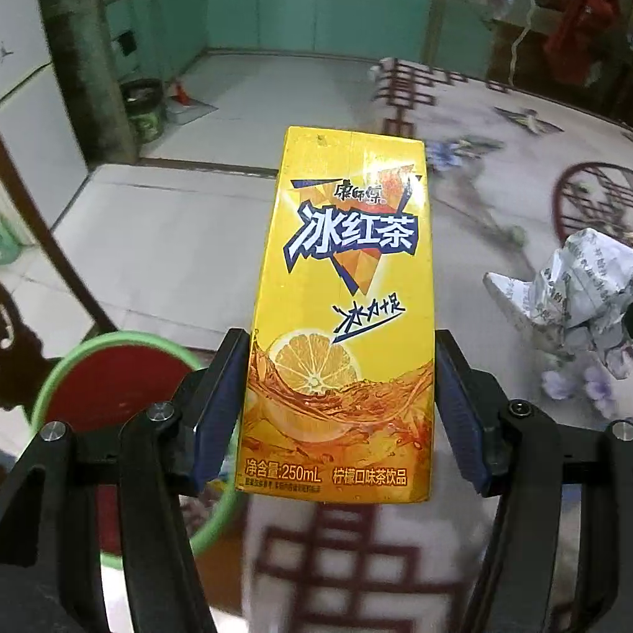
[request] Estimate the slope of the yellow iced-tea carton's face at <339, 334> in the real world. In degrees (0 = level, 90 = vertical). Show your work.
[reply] Normal (right, down, forward): x=0.02, y=-0.27, z=-0.96
Up: x=0.03, y=-0.50, z=-0.87
Result: 14°.
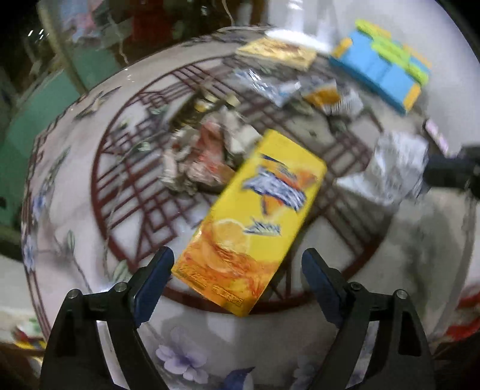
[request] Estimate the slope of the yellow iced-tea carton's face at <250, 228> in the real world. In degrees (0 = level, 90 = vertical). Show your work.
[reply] Normal (right, down, forward): x=0.11, y=-0.29, z=-0.95
Up: x=-0.03, y=-0.42, z=-0.91
Result: 11°.
